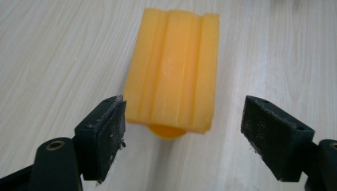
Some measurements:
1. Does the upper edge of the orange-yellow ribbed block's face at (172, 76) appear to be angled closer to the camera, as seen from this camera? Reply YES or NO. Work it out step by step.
Normal (right, down, forward): (-0.03, -0.32, -0.95)
Result: NO
